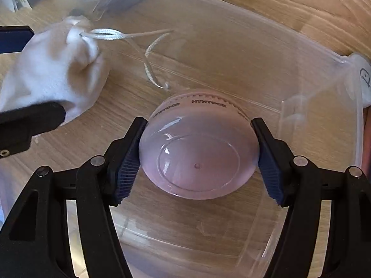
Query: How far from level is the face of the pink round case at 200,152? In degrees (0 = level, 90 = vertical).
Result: 39°.
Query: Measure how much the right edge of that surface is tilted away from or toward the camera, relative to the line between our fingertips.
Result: 0°.
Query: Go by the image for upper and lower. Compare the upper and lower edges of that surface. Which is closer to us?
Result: Upper.
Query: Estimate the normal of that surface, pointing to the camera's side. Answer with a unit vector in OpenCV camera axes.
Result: (-0.05, 0.51, -0.86)
